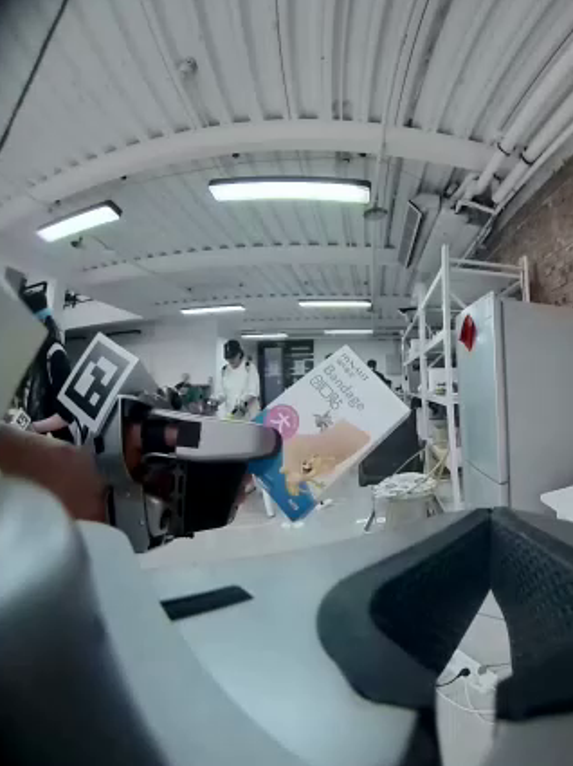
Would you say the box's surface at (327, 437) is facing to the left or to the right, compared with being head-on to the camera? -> To the left
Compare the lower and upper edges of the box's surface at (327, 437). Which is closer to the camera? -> The lower edge
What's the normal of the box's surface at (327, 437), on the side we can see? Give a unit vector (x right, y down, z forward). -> (-0.30, -0.35, -0.89)
